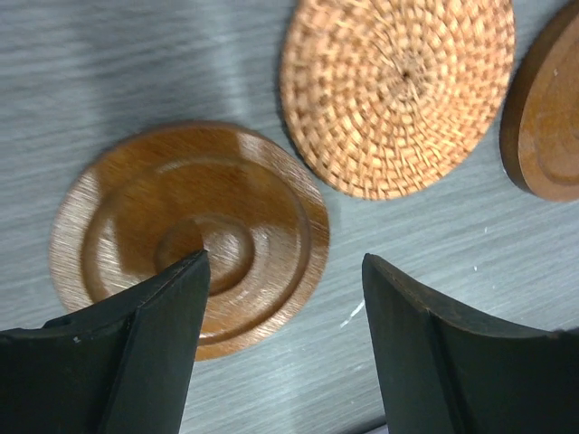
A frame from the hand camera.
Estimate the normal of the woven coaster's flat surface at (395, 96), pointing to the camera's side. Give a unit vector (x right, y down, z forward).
[0.30, 0.42, -0.86]
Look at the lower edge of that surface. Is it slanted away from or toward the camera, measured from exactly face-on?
Away
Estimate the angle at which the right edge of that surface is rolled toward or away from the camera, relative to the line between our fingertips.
Away by 17°
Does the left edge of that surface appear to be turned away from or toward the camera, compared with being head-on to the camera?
Toward
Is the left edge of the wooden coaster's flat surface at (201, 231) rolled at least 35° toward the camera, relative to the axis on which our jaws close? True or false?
False
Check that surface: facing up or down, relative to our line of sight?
Down
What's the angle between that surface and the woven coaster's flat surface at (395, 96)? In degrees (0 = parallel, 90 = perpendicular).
1°
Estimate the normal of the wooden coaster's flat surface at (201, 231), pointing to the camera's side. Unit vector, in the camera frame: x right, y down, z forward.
[0.30, 0.40, -0.86]
